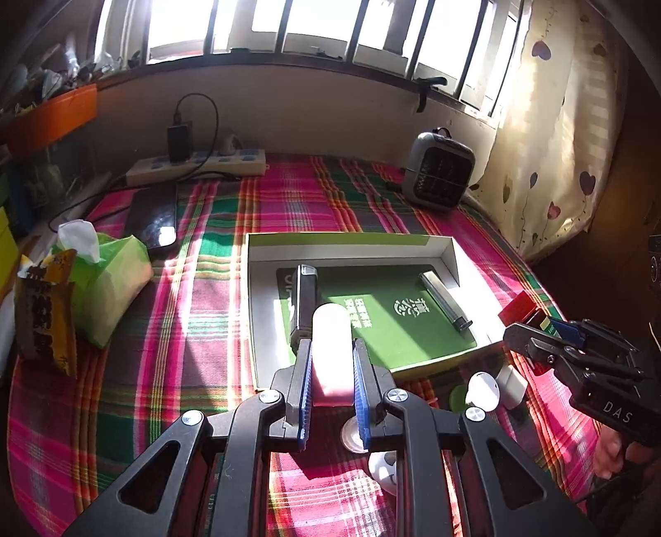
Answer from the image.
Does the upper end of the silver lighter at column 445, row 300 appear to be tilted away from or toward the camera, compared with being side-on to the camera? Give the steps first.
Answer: Ends: upper column 423, row 271; lower column 466, row 330
Axis, lower to upper (right, down, forward): [-0.39, -0.71, 0.58]
Result: Away from the camera.
